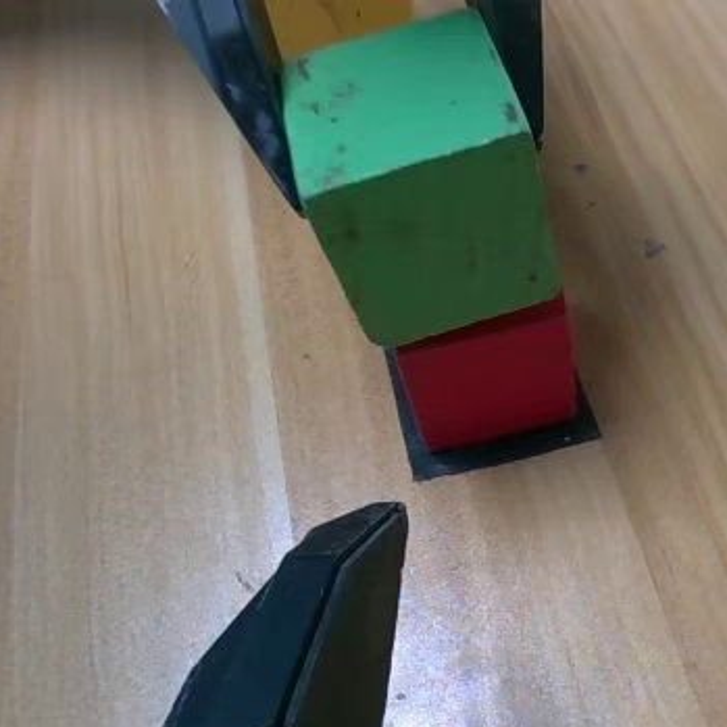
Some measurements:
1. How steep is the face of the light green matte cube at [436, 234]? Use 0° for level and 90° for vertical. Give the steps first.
Normal (right, down, forward): (0.11, 0.72, -0.69)
Up: (-0.23, -0.62, -0.75)
Result: 87 degrees
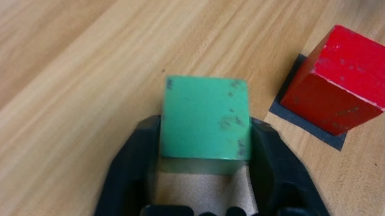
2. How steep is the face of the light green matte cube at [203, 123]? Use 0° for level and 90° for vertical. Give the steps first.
Normal (right, down, forward): (0.06, -0.38, -0.92)
Up: (0.08, -0.43, -0.90)
Result: 3 degrees
